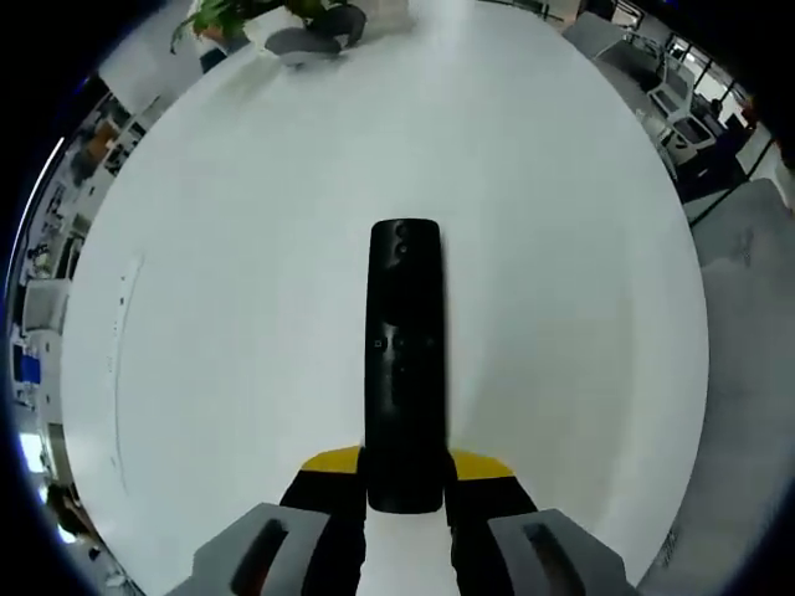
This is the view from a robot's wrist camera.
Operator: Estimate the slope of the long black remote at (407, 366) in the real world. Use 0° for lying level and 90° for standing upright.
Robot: 1 deg.
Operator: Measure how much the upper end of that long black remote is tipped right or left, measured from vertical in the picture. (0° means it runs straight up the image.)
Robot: 0 deg.
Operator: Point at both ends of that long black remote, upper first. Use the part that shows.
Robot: (408, 219) and (406, 512)
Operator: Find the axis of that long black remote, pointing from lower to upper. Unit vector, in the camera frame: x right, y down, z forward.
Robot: [0.02, -0.96, 0.29]
